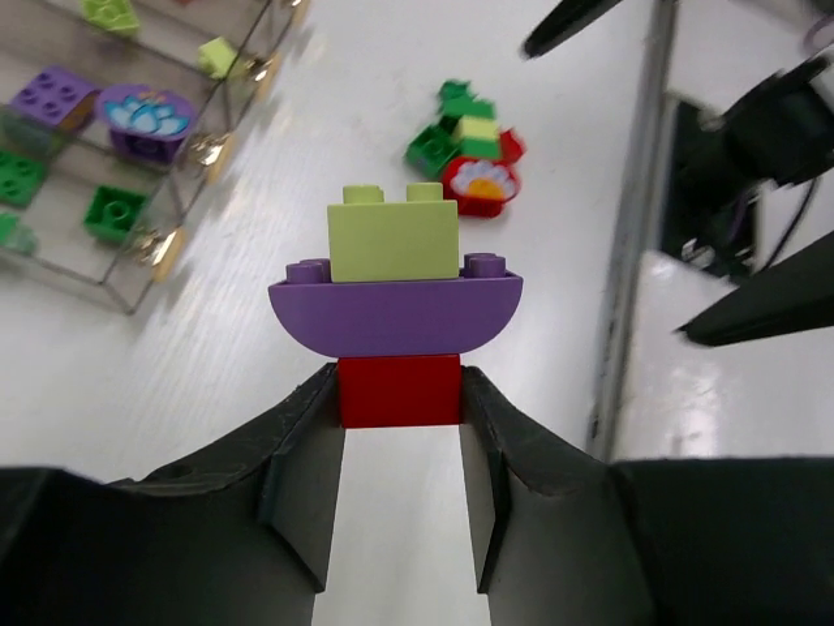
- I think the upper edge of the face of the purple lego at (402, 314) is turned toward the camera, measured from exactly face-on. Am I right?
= yes
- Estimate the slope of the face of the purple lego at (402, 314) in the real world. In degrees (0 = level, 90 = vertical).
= 34 degrees
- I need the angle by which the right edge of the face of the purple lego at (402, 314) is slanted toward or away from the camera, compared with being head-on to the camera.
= 1 degree toward
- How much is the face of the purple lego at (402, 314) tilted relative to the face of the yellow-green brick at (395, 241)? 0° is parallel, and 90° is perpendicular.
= 3 degrees
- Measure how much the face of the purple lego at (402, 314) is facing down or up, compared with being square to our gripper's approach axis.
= 37 degrees up
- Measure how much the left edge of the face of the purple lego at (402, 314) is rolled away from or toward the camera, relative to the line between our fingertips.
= 1 degree toward
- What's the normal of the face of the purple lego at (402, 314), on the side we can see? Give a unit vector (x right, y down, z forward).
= (0.00, 0.24, -0.97)
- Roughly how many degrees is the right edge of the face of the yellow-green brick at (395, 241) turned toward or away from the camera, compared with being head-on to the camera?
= 3 degrees toward
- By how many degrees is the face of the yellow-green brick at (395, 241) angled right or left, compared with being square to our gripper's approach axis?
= 0 degrees
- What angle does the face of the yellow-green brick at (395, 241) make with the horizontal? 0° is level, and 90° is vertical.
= 32 degrees
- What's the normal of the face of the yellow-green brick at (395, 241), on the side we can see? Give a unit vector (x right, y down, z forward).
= (-0.01, 0.19, -0.98)
